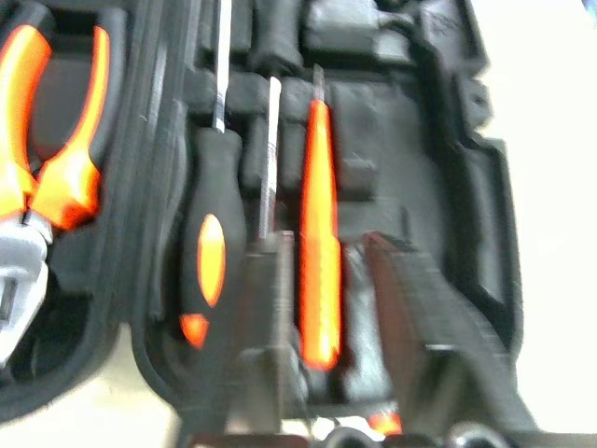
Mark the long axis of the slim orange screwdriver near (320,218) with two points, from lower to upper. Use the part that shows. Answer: (321,370) and (318,65)
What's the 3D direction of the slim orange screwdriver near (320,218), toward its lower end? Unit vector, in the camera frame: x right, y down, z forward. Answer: [-0.01, 0.94, -0.34]
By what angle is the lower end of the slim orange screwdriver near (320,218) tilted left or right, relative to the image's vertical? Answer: right by 1°
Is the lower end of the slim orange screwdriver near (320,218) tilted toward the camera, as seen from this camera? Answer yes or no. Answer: yes
